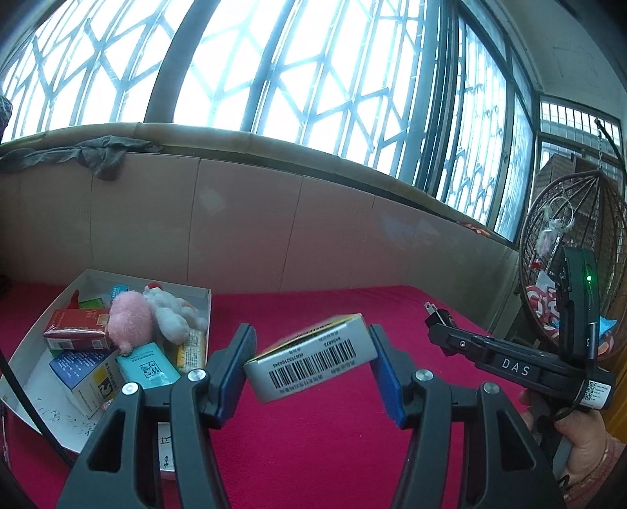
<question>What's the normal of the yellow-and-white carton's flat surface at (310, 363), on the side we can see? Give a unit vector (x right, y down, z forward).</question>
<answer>x=0.04, y=-0.15, z=-0.99</answer>
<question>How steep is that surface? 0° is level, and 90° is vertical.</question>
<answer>64°.</answer>
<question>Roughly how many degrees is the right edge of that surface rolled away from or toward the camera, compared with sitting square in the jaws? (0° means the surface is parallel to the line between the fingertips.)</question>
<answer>1° away.</answer>
